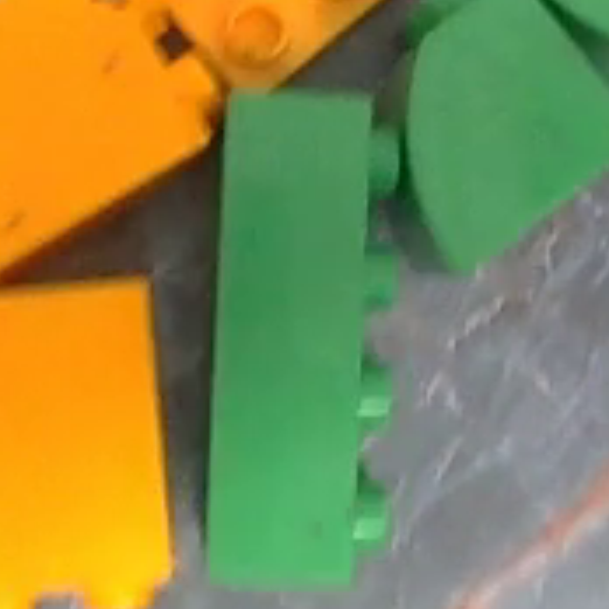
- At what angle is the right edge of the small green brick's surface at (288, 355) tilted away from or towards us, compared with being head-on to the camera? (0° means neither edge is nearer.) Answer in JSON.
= {"direction": "away", "degrees": 4}
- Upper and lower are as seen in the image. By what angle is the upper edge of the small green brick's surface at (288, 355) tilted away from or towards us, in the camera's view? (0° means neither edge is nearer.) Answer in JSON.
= {"direction": "towards", "degrees": 4}
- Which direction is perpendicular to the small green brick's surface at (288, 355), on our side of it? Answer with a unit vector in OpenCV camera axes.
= (0.08, 0.03, -1.00)
